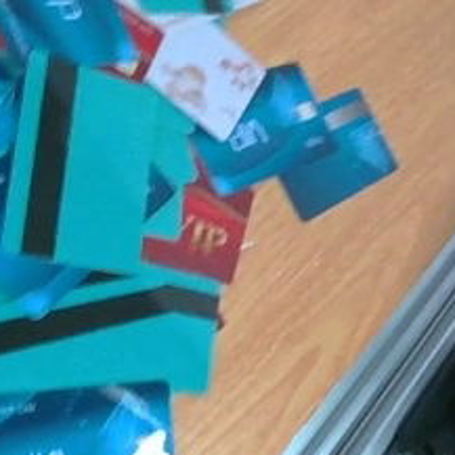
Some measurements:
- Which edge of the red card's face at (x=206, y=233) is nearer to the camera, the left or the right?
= the left edge
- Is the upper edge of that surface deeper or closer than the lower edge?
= deeper
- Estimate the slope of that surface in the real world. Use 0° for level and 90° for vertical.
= 2 deg
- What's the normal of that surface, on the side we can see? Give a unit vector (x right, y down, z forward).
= [0.56, -0.21, -0.80]
